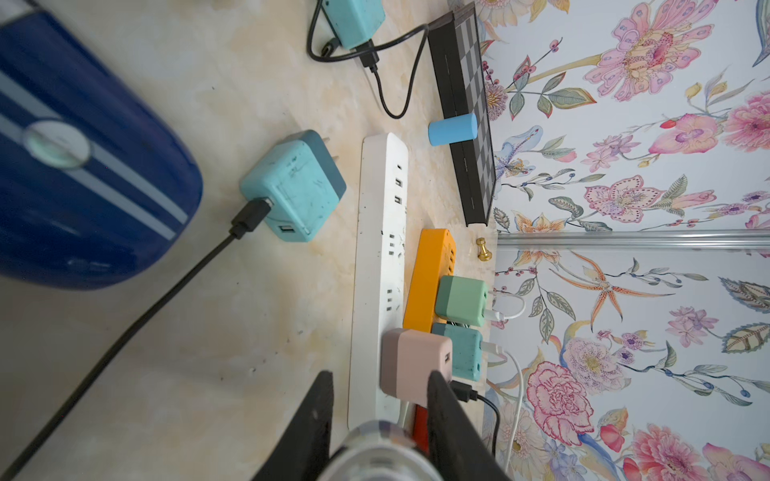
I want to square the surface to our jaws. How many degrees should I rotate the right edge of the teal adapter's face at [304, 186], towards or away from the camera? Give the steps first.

Normal (right, down, forward): x=0.85, y=0.01, z=-0.53
Line between the fingertips: x=1.00, y=0.00, z=0.01
Result: Turn it towards the camera by 57 degrees

